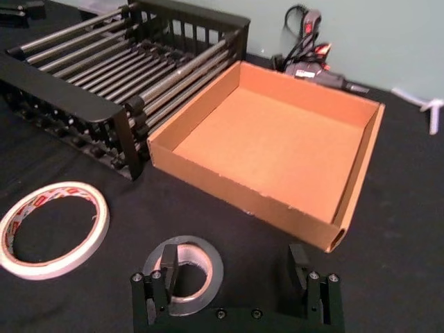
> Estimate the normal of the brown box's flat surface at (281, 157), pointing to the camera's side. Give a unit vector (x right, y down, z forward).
[0.02, -0.68, -0.74]
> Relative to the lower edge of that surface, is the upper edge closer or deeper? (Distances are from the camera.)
Deeper
